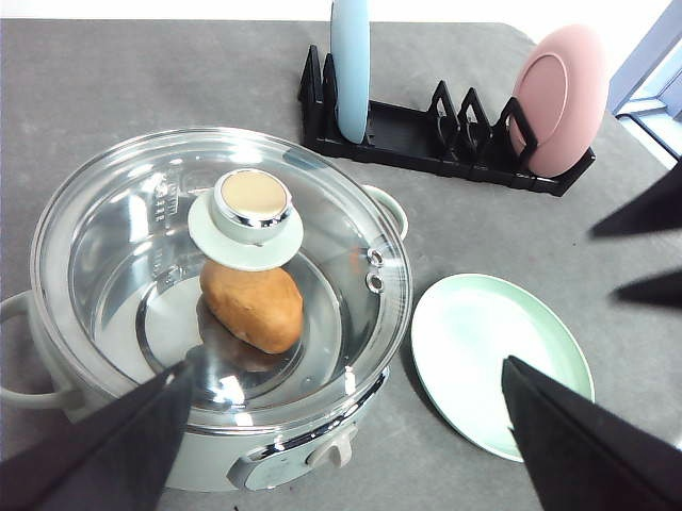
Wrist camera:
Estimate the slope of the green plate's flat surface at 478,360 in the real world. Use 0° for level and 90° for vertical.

1°

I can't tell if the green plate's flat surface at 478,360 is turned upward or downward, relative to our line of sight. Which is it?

up

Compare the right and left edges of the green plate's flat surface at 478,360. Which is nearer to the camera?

left

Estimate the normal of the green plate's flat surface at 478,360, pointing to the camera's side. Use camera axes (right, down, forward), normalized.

(0.28, -0.61, -0.74)

